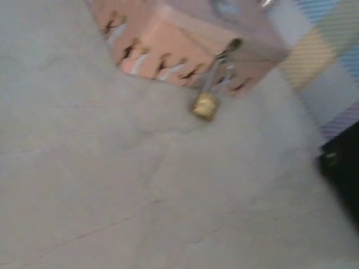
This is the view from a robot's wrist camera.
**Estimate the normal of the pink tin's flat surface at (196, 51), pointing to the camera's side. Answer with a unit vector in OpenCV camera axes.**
x=0.40, y=0.80, z=-0.45

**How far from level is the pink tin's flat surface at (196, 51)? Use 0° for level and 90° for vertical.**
89°.

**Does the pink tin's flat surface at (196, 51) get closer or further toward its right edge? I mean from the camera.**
Further.

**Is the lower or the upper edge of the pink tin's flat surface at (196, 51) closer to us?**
Upper.

